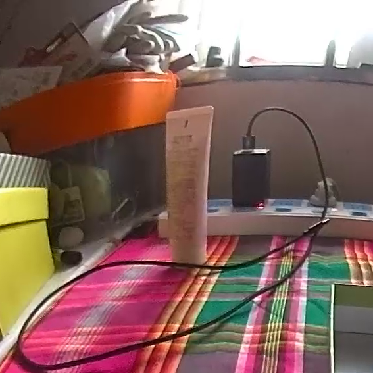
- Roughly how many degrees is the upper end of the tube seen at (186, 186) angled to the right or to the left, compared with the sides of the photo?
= 2 degrees right
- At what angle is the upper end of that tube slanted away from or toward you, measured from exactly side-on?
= 6 degrees toward
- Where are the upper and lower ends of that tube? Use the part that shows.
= (191, 107) and (186, 266)
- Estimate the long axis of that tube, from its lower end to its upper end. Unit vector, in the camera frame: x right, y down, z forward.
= (-0.03, -0.99, -0.10)
